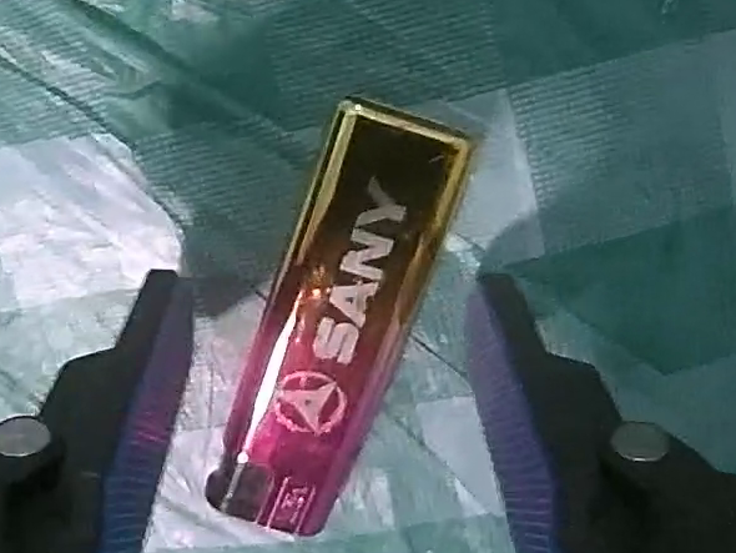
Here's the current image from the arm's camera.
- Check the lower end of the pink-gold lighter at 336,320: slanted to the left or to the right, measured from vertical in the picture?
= left
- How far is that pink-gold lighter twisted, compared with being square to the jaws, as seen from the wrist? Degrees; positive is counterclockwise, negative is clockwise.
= -17
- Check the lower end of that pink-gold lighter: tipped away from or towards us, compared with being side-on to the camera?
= away
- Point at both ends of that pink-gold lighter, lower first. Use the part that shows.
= 262,525 and 406,112
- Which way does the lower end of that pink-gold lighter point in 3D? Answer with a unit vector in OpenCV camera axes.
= [-0.30, 0.88, 0.35]
